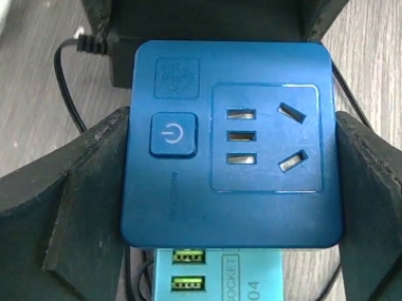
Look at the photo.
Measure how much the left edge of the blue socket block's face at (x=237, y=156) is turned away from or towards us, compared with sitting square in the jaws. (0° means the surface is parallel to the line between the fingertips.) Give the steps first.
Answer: Normal (right, down, forward): x=-0.02, y=-0.07, z=-1.00
Line between the fingertips: x=1.00, y=0.01, z=-0.08
Result: Towards us by 3 deg
